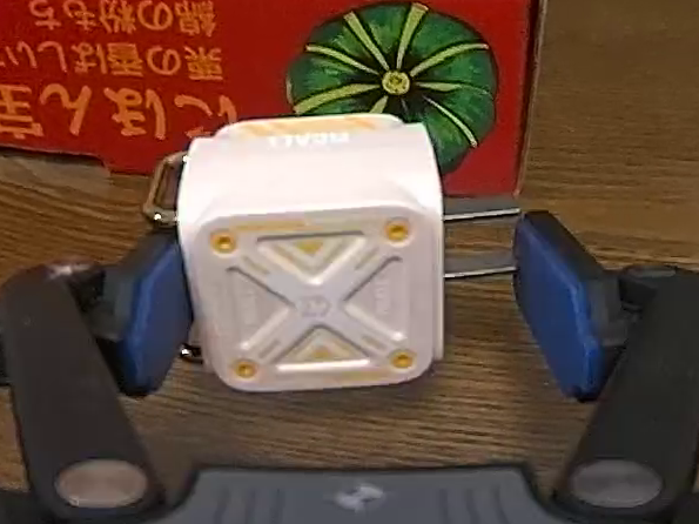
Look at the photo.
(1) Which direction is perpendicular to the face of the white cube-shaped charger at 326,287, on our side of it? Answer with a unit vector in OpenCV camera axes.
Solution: [0.07, 0.54, -0.84]
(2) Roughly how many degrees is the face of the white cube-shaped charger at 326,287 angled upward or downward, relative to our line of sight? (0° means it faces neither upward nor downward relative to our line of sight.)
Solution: 34° down
